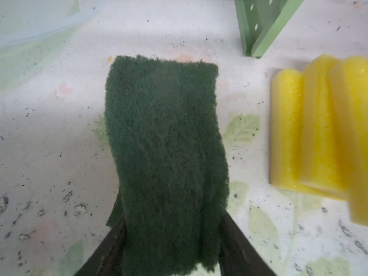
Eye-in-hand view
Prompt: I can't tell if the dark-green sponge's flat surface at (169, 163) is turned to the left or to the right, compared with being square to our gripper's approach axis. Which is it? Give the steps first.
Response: Normal (right, down, forward): (0.17, -0.19, -0.97)
Fingers: (-0.06, -0.50, 0.86)
Result: to the right

